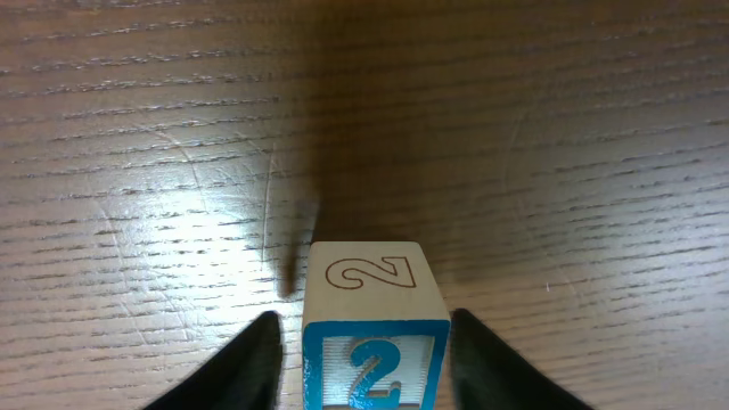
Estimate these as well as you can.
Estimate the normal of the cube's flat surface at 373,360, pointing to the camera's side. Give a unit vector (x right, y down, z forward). [0.08, 0.44, -0.89]
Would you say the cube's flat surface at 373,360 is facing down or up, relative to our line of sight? down
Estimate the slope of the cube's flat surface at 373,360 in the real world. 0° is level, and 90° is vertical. 2°
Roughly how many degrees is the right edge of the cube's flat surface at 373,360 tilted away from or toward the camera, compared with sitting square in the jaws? away from the camera by 4°
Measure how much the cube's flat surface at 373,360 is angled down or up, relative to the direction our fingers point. down by 1°
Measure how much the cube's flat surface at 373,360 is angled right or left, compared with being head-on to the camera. right by 8°
